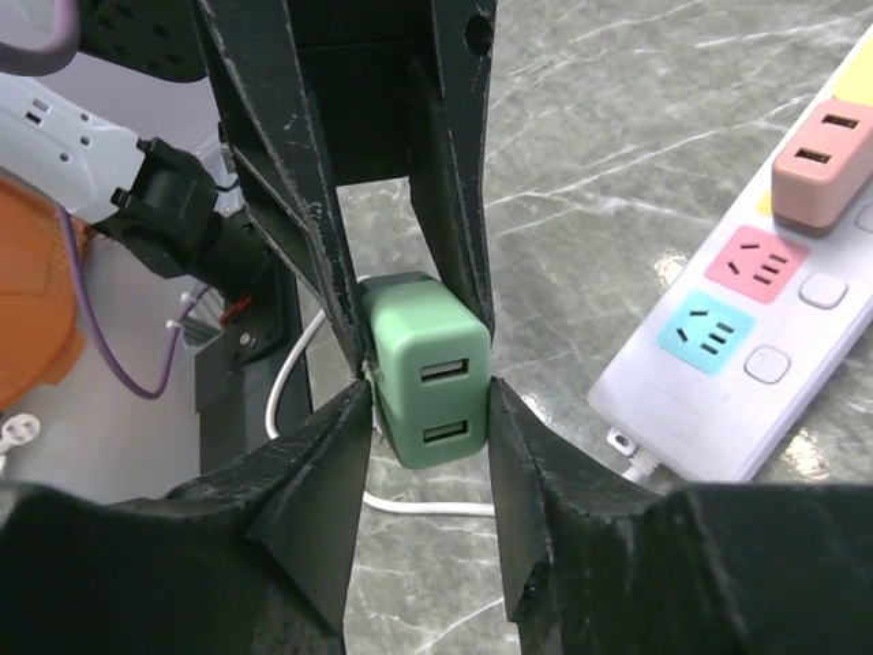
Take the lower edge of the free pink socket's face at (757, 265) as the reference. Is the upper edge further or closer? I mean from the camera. Further
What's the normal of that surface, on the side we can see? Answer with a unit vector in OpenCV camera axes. [-0.51, -0.39, -0.76]
